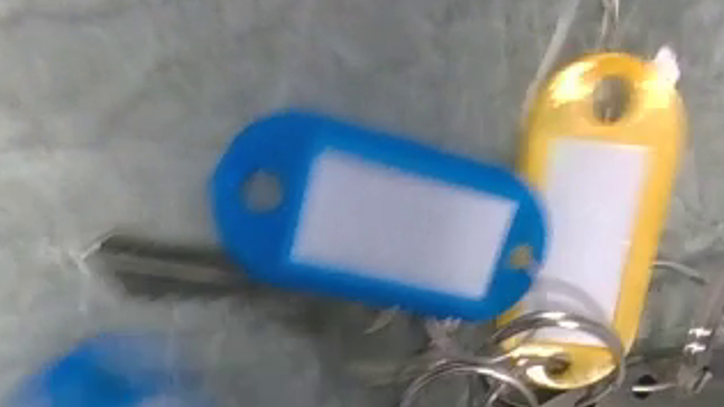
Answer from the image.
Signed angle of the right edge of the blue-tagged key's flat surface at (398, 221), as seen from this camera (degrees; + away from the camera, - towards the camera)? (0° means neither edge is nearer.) 23
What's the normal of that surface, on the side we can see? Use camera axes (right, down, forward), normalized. x=0.35, y=0.14, z=-0.93
